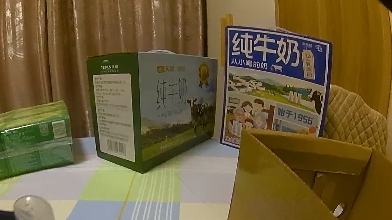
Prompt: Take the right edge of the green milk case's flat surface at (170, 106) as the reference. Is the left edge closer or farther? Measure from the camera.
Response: Closer.

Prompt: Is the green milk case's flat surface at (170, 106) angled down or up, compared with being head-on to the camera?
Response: Down.

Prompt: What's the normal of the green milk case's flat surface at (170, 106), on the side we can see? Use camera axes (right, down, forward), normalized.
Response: (0.86, 0.15, -0.48)

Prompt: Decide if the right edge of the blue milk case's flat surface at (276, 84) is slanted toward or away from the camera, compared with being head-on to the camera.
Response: Toward.

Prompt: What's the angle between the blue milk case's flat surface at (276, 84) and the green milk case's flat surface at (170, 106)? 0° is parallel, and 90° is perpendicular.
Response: 90 deg.

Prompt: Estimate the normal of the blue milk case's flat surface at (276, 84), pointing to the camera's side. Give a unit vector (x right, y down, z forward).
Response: (-0.50, 0.14, -0.85)

